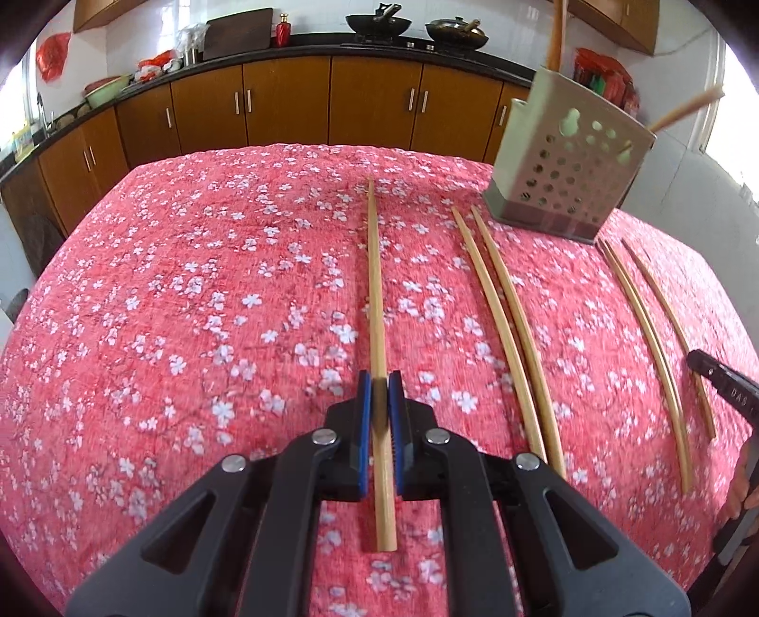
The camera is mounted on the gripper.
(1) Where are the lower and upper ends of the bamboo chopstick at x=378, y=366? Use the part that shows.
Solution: x=386, y=551 and x=371, y=177
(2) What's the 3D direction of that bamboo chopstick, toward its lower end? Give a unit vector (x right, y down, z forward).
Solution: (0.04, 0.77, -0.63)
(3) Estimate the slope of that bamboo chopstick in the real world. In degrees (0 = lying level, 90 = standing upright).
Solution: 1°.
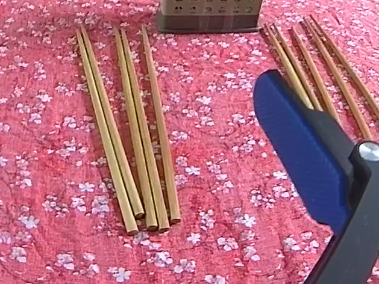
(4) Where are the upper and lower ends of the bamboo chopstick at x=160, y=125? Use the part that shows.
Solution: x=143, y=26 and x=176, y=223
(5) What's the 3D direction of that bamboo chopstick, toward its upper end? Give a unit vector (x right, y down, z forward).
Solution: (-0.18, -0.74, 0.65)
